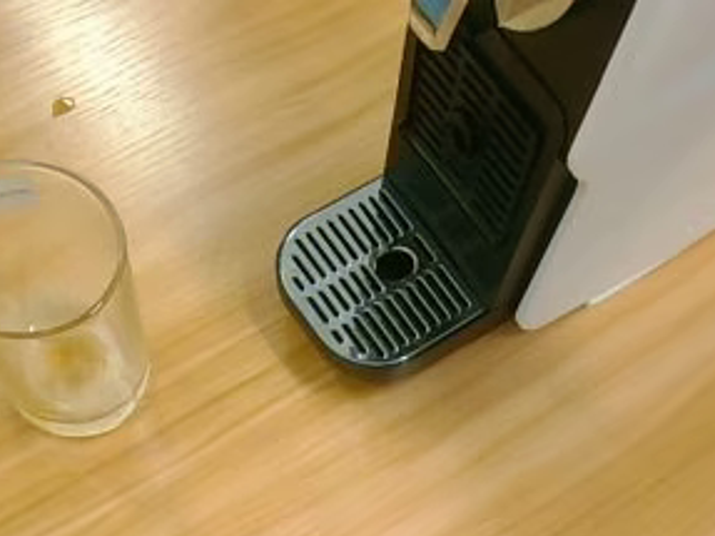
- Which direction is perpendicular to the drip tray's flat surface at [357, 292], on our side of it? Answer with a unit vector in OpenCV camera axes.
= (0.08, -0.58, -0.81)
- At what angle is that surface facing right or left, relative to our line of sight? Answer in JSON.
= {"direction": "right", "degrees": 6}
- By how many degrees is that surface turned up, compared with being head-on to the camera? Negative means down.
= 34
